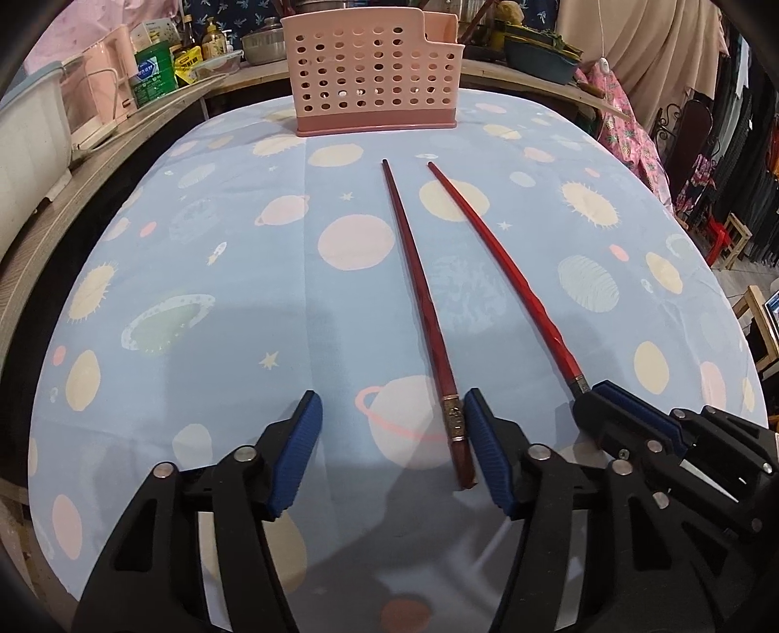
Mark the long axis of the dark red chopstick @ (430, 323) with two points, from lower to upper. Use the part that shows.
(468, 488) and (383, 160)
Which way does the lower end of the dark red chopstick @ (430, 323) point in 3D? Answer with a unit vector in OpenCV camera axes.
x=0.15, y=0.83, z=-0.53
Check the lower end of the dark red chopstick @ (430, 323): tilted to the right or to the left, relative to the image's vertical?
right
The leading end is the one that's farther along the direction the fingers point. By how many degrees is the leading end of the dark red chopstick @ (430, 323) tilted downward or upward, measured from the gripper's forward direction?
up by 42 deg
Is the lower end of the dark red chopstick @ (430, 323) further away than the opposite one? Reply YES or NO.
NO
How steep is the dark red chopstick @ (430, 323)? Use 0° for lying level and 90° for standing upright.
0 deg
